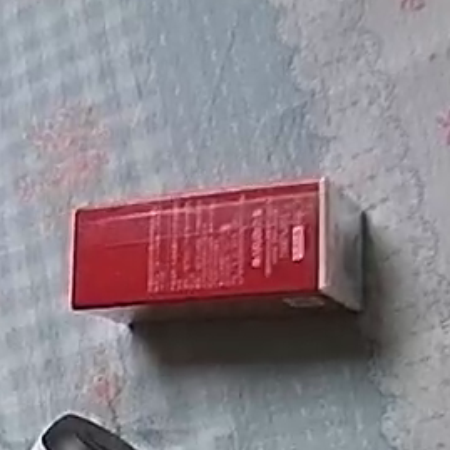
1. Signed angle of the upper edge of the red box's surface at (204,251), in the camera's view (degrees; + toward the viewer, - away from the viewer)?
-13
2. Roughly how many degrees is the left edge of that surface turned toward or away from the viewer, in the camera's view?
28° away from the viewer
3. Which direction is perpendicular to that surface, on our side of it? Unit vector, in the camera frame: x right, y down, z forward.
x=-0.45, y=-0.22, z=-0.87
